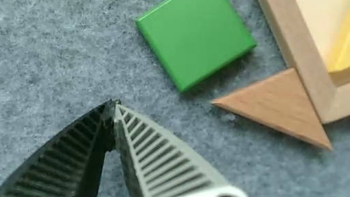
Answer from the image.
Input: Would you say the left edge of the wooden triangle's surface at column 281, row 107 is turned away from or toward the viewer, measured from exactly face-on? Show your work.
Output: Normal (right, down, forward): x=0.09, y=0.02, z=-1.00
Result: Toward.
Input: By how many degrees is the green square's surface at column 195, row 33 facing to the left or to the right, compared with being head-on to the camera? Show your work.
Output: Normal (right, down, forward): x=0.06, y=0.03, z=-1.00
Result: Right by 7 degrees.
